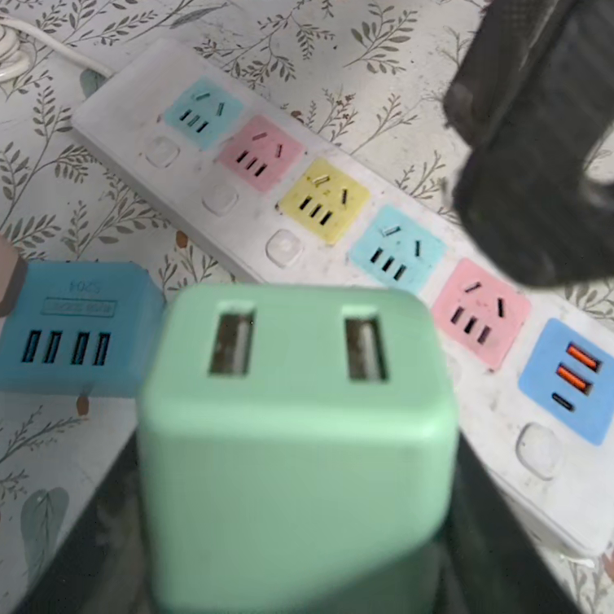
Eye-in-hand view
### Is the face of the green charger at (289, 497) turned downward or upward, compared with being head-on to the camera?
Down.

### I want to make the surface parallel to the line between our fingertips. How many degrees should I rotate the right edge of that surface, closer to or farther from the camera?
Turn it farther from the camera by 2 degrees.

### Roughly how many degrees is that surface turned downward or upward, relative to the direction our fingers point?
Up by 14 degrees.

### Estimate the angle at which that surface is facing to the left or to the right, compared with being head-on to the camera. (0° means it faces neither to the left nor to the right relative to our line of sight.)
Left by 2 degrees.

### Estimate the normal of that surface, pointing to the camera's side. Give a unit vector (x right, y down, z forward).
x=0.00, y=0.50, z=-0.86

